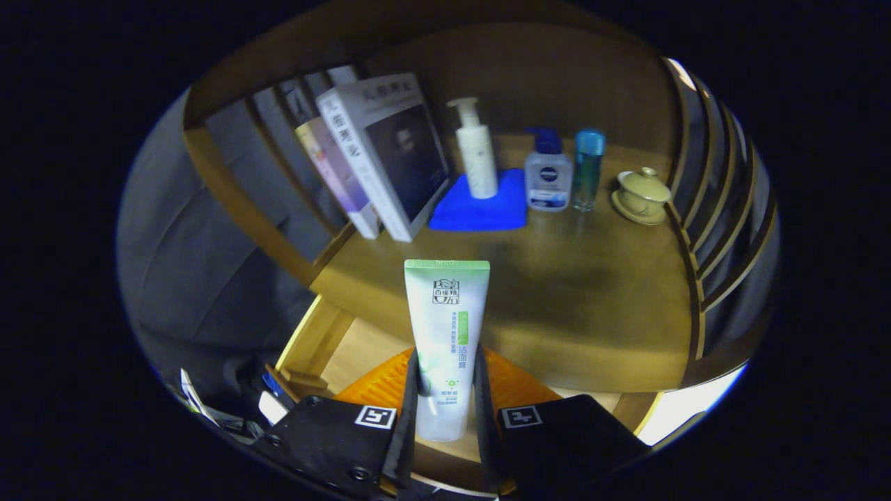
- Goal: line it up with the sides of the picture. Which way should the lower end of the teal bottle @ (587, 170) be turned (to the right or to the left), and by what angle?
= Turn it right by 5 deg
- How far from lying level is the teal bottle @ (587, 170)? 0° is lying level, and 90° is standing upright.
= 86 deg
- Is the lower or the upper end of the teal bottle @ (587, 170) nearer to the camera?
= Upper
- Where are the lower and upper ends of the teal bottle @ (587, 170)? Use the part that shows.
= (581, 212) and (589, 128)
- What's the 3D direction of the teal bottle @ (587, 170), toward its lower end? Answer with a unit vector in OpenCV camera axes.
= x=0.32, y=0.56, z=0.77
